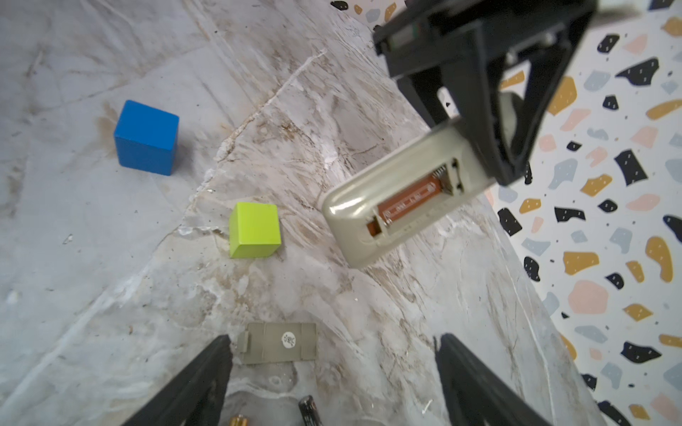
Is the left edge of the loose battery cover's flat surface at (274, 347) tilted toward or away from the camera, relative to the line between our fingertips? toward the camera
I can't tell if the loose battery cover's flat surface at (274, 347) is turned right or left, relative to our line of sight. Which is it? right
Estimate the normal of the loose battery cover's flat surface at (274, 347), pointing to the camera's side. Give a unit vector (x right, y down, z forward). [0.57, -0.41, -0.71]
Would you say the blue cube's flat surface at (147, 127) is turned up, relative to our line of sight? yes
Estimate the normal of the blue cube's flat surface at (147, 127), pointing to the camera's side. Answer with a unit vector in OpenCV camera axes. [0.54, -0.40, -0.74]
